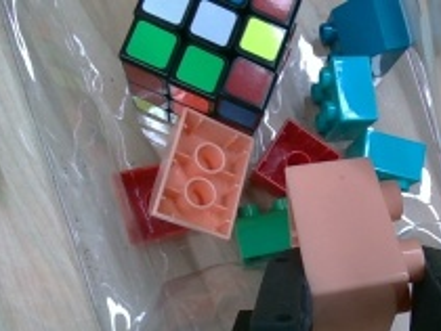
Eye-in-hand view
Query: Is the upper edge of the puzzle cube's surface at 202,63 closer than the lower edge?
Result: No.
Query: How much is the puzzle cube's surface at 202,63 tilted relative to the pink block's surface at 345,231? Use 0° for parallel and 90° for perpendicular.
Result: 30 degrees.
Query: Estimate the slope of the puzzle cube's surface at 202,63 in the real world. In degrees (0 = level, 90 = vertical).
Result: 2 degrees.
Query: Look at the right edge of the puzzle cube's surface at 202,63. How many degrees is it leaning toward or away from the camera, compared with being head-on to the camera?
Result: 2 degrees away from the camera.
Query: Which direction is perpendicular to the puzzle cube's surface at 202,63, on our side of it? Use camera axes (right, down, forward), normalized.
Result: [0.05, -0.20, -0.98]
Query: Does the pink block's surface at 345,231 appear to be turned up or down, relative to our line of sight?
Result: Up.
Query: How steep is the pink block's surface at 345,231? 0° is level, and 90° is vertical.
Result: 29 degrees.
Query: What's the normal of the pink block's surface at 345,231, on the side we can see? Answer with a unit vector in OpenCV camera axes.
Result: [-0.21, -0.60, -0.77]
